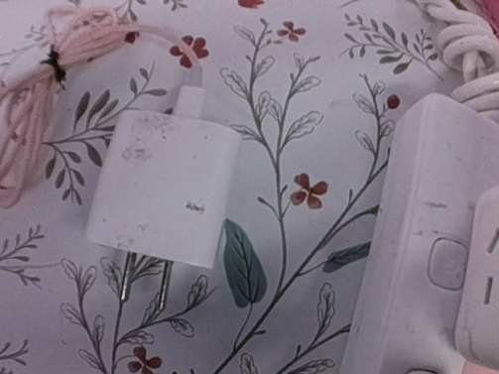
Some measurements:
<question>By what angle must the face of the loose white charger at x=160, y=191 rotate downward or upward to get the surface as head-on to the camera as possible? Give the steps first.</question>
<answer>Normal (right, down, forward): (0.04, -0.24, -0.97)
Result: Turn it downward by 14°</answer>
